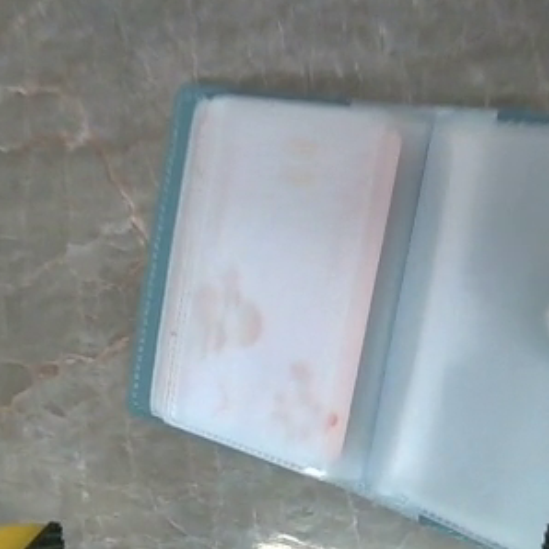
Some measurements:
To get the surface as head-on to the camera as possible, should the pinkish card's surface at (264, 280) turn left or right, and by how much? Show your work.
Normal (right, down, forward): x=-0.49, y=-0.01, z=-0.87
Result: Turn it right by 30 degrees.
